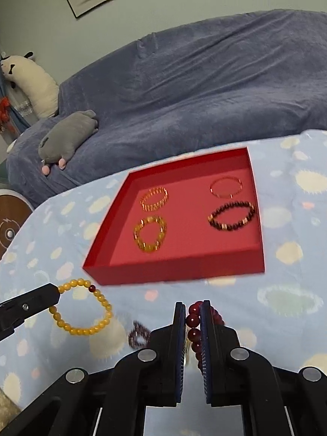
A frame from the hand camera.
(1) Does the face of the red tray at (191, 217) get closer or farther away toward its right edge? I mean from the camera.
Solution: closer
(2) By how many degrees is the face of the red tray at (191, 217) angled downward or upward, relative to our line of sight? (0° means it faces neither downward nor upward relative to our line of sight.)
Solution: 49 degrees up
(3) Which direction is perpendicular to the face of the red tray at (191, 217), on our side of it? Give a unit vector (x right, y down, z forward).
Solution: [-0.38, -0.71, -0.59]
